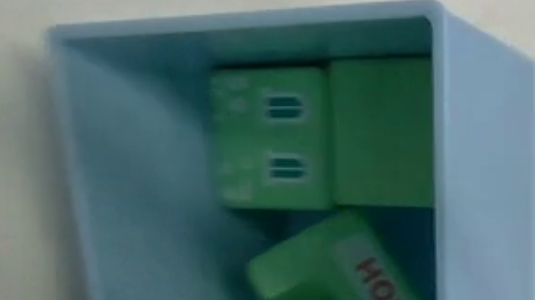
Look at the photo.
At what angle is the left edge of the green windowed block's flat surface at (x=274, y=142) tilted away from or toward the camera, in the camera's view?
Away by 32 degrees
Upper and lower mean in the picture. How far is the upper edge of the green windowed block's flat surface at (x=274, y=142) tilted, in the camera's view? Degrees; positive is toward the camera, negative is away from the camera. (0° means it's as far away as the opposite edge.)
-1
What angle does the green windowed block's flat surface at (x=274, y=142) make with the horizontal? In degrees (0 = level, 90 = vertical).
74 degrees
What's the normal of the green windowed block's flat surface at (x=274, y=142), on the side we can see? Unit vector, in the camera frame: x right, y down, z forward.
x=-0.54, y=0.00, z=-0.84
